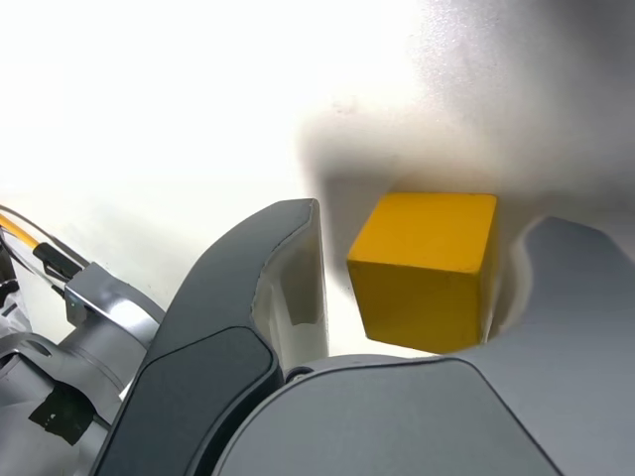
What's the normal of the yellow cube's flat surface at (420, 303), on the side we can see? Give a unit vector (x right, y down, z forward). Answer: x=-0.41, y=0.53, z=-0.74
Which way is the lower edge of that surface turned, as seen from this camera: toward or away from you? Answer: Away from me.
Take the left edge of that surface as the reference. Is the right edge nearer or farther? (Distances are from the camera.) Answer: Nearer.
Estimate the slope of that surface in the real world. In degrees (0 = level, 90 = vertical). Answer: 7°.
